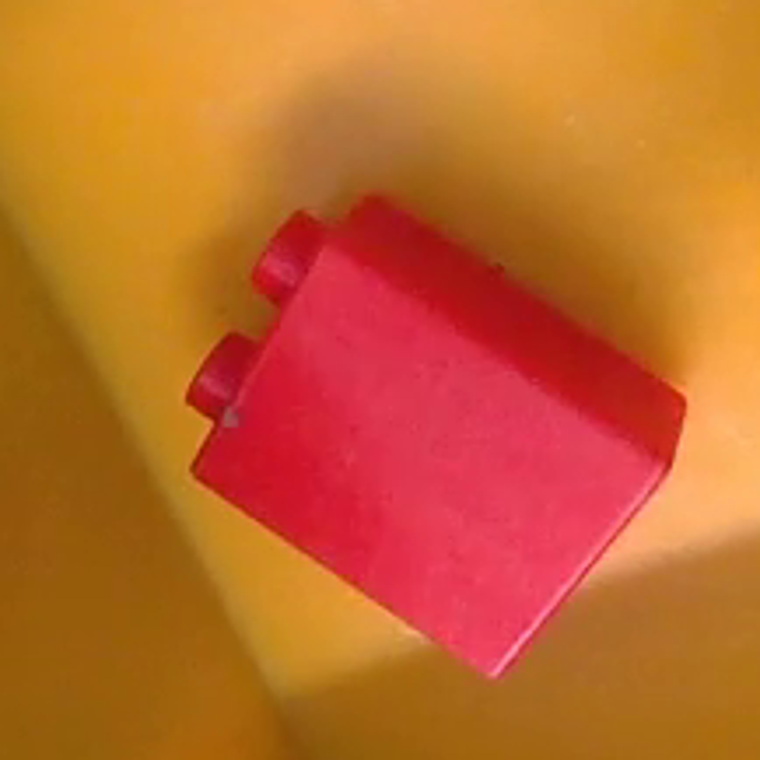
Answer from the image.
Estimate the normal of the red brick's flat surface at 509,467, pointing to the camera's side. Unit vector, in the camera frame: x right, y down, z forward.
[-0.23, 0.35, -0.91]
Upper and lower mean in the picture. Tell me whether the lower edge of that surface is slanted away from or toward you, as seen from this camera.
Away.
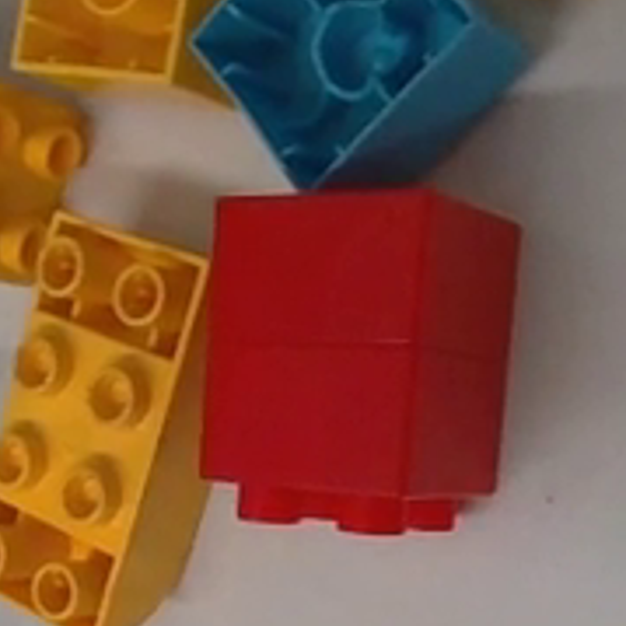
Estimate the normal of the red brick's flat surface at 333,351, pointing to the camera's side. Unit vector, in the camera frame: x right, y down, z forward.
[-0.49, -0.11, -0.87]
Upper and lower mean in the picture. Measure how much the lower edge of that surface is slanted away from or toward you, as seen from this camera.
6 degrees toward.
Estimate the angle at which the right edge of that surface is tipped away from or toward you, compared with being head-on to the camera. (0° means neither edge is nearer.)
29 degrees toward.
